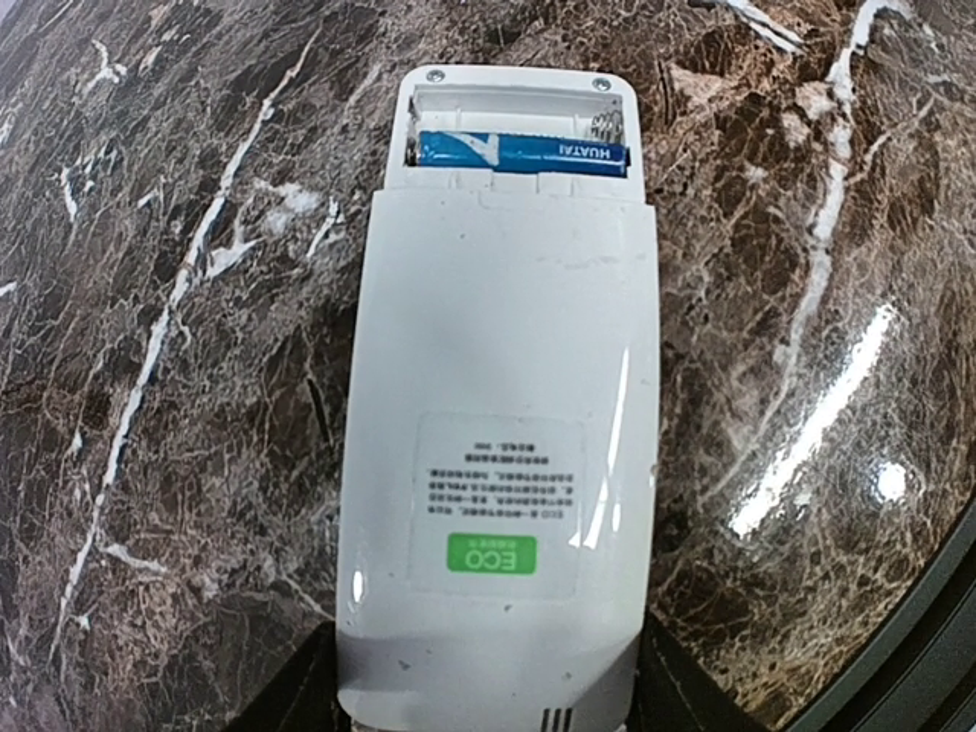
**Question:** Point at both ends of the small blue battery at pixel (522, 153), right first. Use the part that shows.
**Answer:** (627, 163) and (417, 148)

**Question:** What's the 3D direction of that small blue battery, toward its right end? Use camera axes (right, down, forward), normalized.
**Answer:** [1.00, 0.08, -0.03]

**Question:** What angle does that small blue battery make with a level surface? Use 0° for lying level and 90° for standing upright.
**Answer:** 11°

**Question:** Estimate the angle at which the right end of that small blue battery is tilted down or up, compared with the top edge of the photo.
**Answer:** down by 4°

